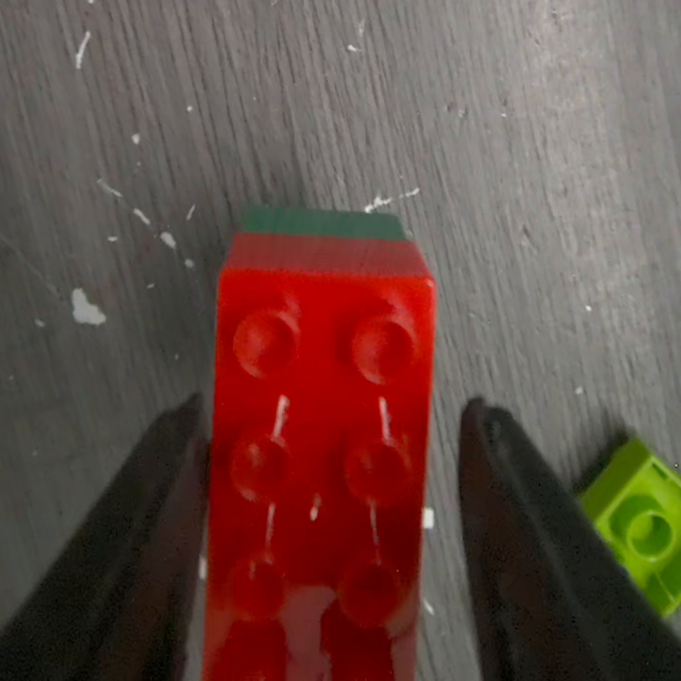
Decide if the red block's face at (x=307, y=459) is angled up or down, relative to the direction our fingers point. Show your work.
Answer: Normal (right, down, forward): [0.04, 0.30, -0.95]
Fingers: [-0.02, -0.73, 0.68]
Result: Up.
